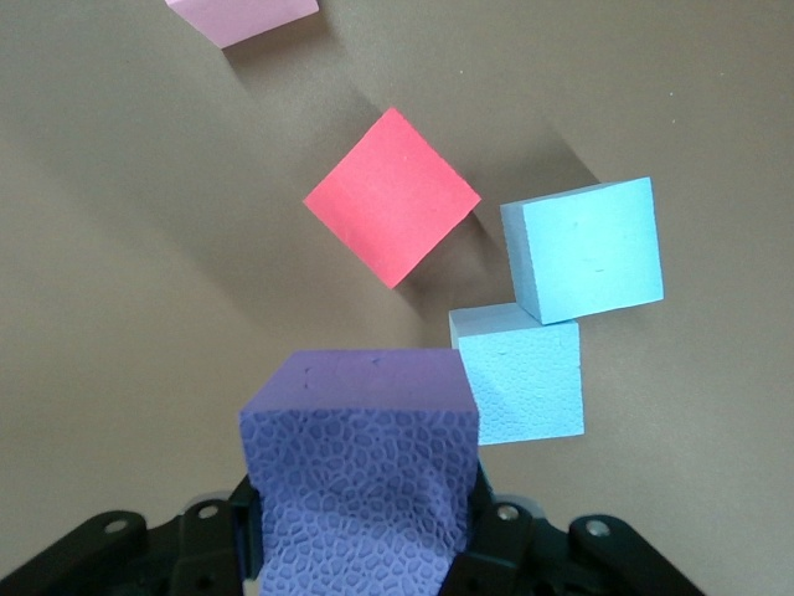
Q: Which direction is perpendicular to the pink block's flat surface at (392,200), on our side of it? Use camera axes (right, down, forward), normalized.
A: (-0.02, 0.18, -0.98)
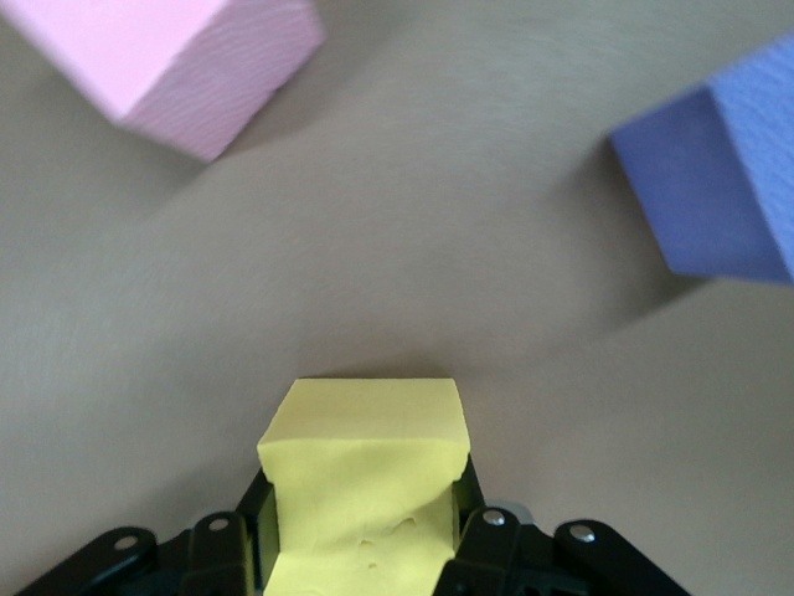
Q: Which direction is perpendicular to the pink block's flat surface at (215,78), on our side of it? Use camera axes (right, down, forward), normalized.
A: (0.71, 0.70, 0.06)
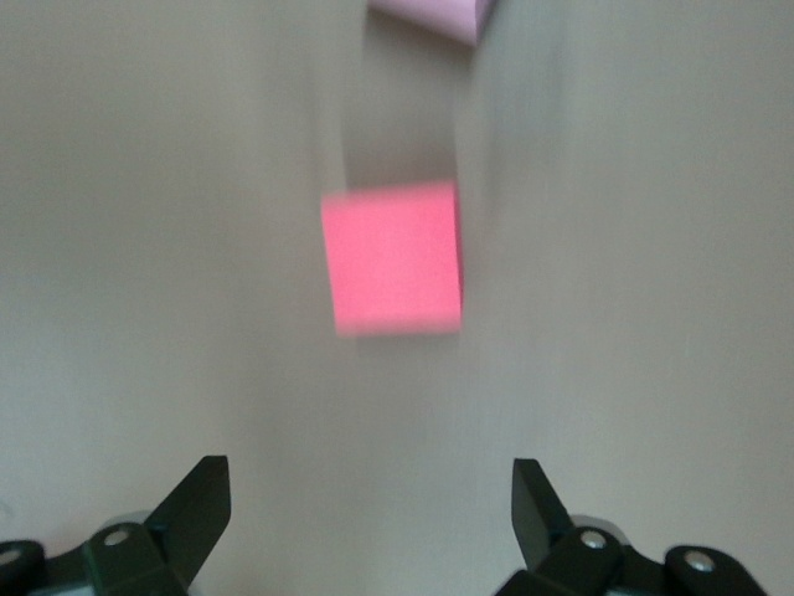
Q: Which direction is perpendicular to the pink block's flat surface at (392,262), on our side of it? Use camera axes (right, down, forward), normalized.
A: (-0.16, 0.26, -0.95)
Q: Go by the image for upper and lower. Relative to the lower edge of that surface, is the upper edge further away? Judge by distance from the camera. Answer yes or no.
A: No.
